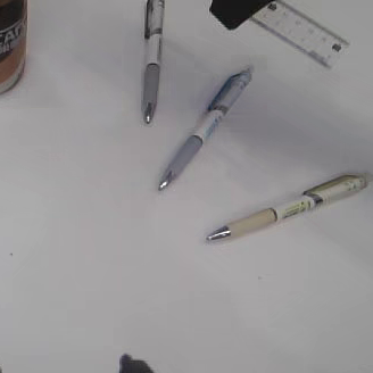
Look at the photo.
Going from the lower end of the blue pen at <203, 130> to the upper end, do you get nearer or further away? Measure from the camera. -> further away
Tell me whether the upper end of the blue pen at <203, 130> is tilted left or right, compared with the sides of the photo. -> right
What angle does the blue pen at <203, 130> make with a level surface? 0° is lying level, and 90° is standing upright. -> 0 degrees
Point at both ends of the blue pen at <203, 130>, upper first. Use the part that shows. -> <249, 65> and <160, 190>
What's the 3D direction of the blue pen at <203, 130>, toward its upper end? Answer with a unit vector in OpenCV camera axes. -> (0.46, -0.68, 0.57)
